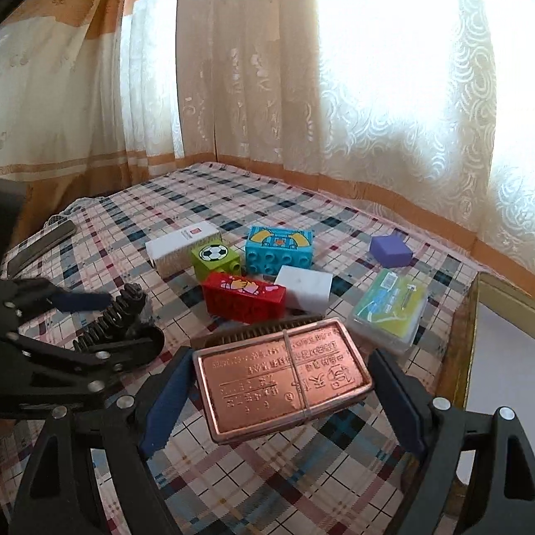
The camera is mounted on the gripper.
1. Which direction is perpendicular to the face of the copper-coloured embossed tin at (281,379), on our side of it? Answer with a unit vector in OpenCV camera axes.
[0.05, -0.71, -0.71]
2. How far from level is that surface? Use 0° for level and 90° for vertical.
8°
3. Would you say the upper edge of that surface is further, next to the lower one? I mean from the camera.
yep
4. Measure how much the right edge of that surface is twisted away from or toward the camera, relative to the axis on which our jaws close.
5° away
